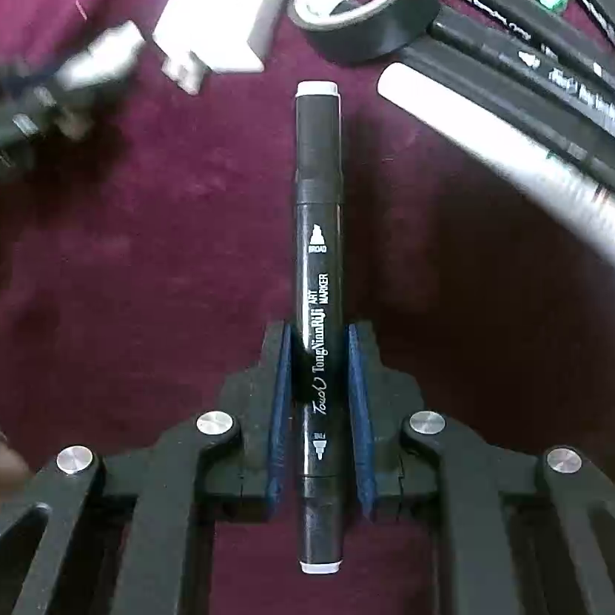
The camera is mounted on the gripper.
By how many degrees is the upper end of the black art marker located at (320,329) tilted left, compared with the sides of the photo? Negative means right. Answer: 1
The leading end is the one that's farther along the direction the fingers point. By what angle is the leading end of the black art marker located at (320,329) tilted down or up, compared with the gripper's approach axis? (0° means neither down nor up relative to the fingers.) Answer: 68 deg up
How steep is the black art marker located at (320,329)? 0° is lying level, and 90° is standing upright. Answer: 8 deg
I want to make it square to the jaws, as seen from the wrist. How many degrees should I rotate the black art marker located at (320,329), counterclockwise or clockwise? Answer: turn it 1 deg clockwise
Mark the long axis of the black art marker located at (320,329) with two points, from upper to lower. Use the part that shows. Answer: (315,81) and (323,573)
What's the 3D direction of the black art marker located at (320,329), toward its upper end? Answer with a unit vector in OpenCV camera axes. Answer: x=-0.02, y=-1.00, z=-0.06
